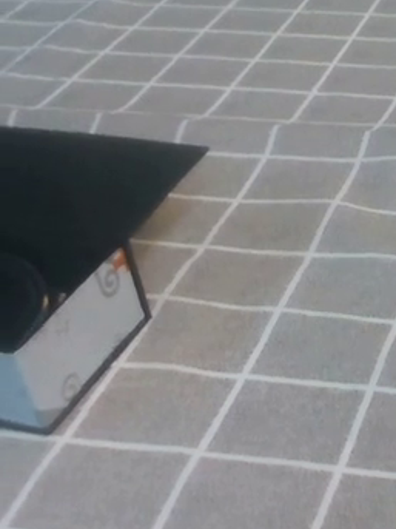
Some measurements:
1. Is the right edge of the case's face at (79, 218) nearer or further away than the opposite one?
Nearer
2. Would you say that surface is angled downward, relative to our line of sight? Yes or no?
No
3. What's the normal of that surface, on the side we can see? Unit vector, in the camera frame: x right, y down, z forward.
x=-0.18, y=-0.78, z=-0.60
